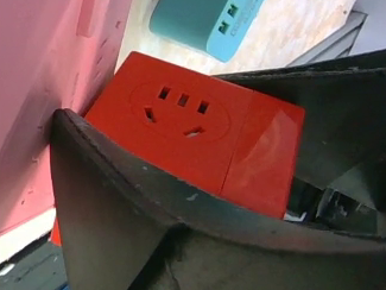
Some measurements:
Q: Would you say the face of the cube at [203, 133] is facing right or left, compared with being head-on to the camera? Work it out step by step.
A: Normal (right, down, forward): (0.26, -0.62, -0.74)
Result: right
